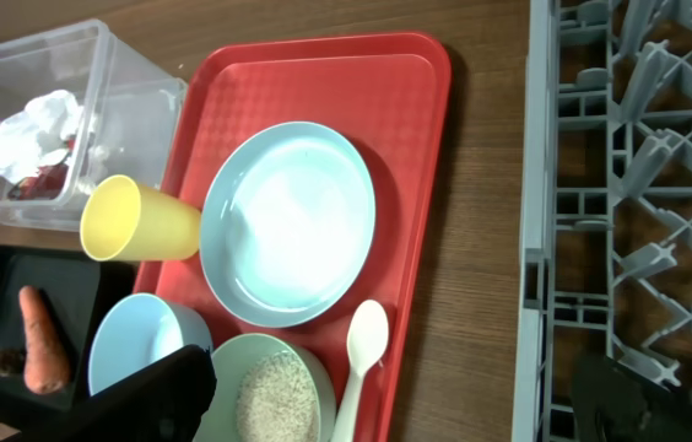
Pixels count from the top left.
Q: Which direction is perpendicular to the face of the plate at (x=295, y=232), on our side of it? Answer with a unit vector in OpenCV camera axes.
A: x=-0.46, y=-0.19, z=-0.87
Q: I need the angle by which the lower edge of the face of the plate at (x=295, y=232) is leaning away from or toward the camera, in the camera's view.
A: 12° toward
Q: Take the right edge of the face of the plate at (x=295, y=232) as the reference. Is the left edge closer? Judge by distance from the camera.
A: no
